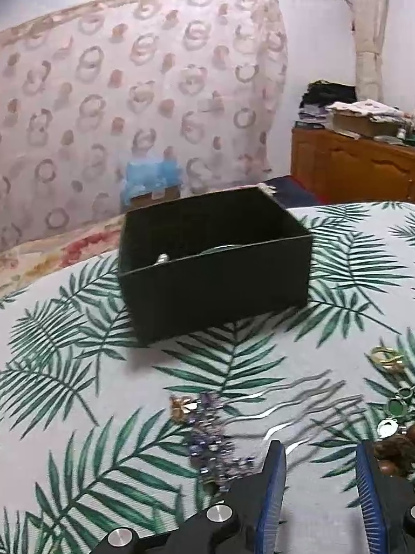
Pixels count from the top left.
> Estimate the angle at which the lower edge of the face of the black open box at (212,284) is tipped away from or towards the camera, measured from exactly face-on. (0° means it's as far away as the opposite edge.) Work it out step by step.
Normal (right, down, forward): (0.20, 0.49, -0.85)
Result: 31 deg away
